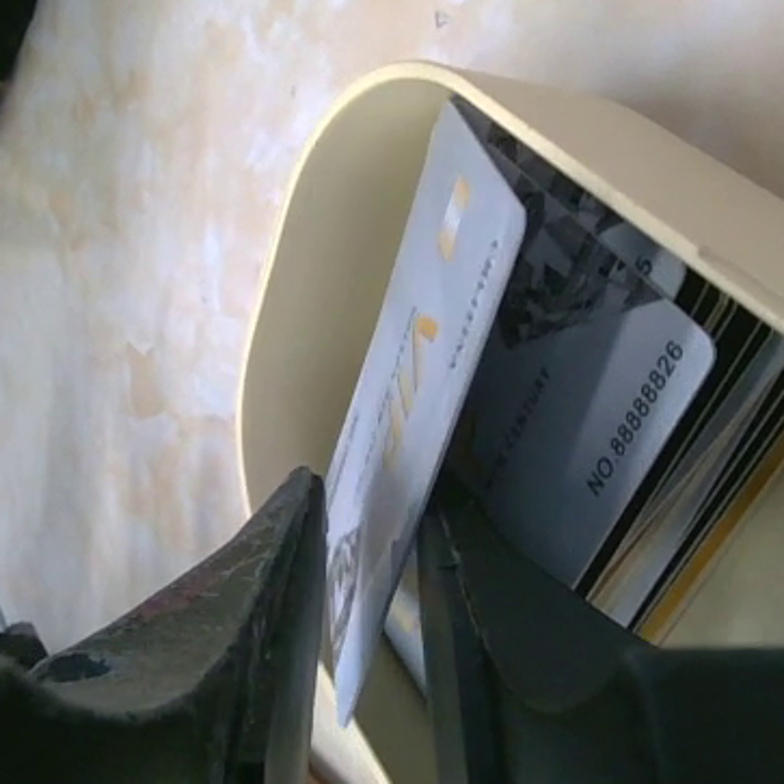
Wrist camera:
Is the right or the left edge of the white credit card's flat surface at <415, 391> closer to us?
Right.

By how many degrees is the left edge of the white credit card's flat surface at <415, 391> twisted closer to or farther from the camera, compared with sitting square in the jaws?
Farther by 69 deg.

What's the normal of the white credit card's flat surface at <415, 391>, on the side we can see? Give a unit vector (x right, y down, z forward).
x=-0.93, y=-0.15, z=-0.33

